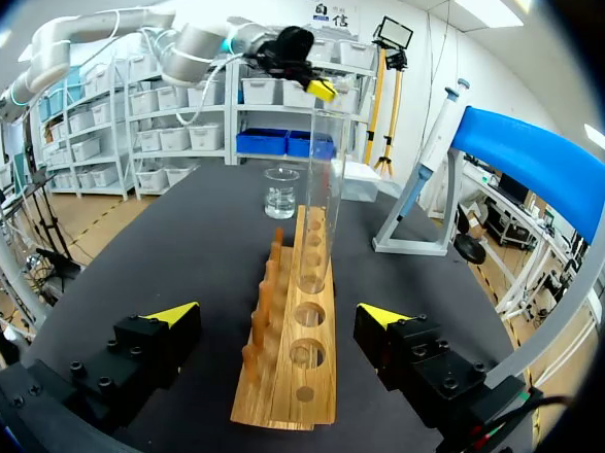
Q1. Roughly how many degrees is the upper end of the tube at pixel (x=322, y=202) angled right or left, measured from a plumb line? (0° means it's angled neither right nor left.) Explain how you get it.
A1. Ends: upper (x=331, y=111); lower (x=308, y=293)
Axis, lower to upper (right, down, forward): [0.09, -0.88, -0.47]
Up: [0.11, -0.84, -0.53]
Result: 2 degrees left

